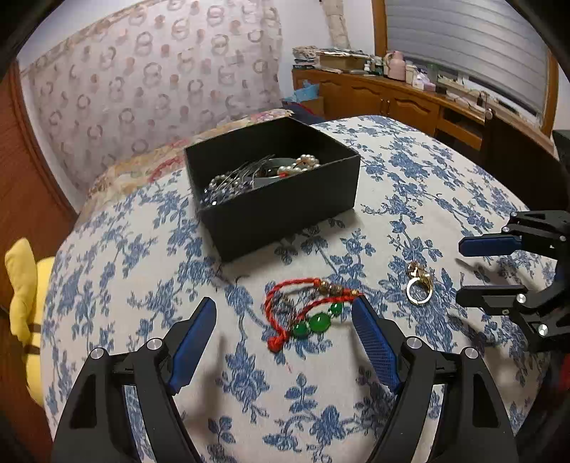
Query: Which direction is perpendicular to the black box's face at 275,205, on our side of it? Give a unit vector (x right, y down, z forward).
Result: [0.44, 0.63, -0.63]
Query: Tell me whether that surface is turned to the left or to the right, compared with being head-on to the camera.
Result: Right
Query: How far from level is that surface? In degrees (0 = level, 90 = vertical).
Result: 89 degrees
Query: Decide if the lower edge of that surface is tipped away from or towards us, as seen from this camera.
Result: Away
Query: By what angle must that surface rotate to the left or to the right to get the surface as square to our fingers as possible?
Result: Turn it 30 degrees left
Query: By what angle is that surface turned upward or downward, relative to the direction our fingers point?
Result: 32 degrees down
